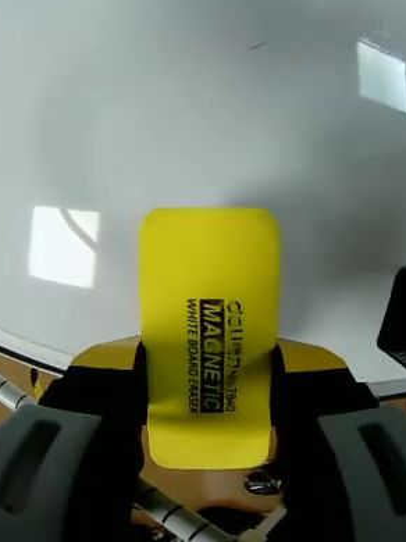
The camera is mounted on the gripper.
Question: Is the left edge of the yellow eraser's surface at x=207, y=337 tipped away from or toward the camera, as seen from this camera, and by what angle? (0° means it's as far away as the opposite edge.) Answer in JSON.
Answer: {"direction": "toward", "degrees": 1}

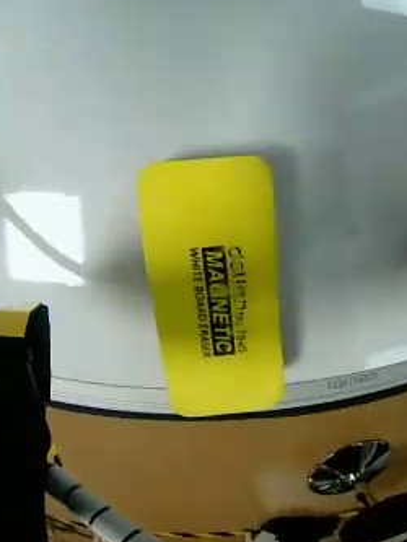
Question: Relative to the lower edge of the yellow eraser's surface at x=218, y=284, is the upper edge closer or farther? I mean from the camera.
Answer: Closer

